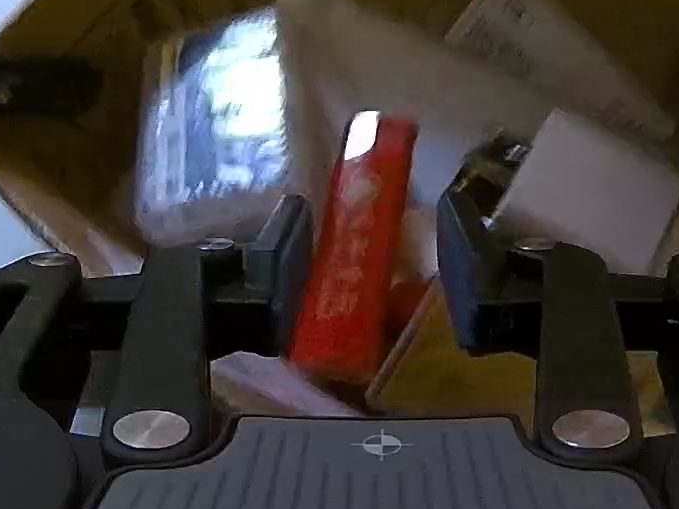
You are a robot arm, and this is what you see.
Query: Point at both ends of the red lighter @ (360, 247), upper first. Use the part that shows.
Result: (385, 113) and (334, 379)
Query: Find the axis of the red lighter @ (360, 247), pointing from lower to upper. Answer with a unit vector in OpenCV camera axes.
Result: [0.19, -0.92, 0.34]
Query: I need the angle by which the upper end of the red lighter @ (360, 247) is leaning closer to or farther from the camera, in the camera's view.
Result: farther by 21°
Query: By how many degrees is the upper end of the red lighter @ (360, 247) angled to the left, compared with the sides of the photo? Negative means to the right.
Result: -11
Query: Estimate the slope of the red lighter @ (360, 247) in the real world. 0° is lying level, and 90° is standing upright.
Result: 1°
